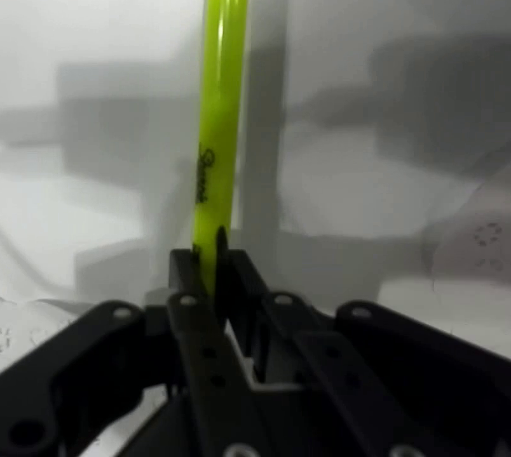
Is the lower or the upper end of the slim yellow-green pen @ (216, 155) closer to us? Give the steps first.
Ends: upper (230, 0); lower (202, 295)
Axis, lower to upper (right, down, forward): (0.12, -0.95, -0.29)
Result: Upper
